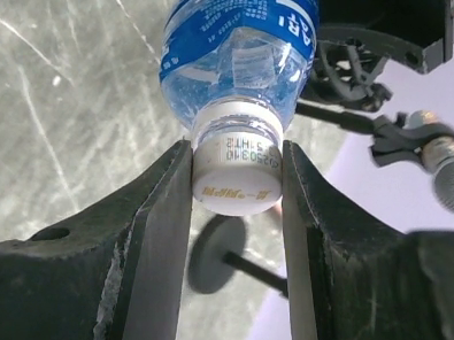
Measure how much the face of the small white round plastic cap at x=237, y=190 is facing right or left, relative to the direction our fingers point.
0°
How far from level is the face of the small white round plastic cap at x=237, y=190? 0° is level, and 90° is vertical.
57°
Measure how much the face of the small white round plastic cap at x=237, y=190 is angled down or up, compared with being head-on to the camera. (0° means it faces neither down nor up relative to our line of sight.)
47° down
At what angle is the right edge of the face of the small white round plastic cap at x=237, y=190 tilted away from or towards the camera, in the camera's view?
3° towards the camera
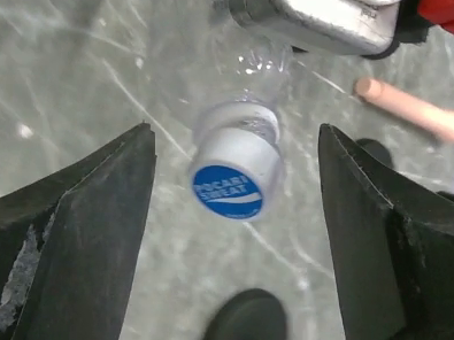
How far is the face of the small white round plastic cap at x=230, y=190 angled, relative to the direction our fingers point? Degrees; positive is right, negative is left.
-15
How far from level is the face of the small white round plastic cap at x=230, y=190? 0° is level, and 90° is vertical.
62°
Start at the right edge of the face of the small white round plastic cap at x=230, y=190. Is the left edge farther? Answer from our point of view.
yes
